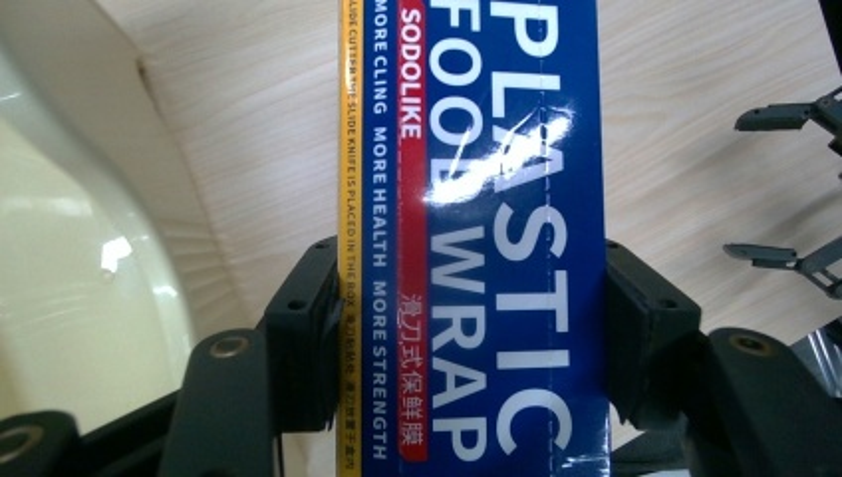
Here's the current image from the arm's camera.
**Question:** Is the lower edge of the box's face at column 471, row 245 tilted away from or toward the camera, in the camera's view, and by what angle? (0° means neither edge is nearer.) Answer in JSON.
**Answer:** {"direction": "toward", "degrees": 4}

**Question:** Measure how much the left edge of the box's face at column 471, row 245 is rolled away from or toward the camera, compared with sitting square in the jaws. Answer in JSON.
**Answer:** {"direction": "toward", "degrees": 4}

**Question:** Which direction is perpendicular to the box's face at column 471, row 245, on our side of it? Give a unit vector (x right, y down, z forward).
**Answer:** [0.07, -0.09, -0.99]

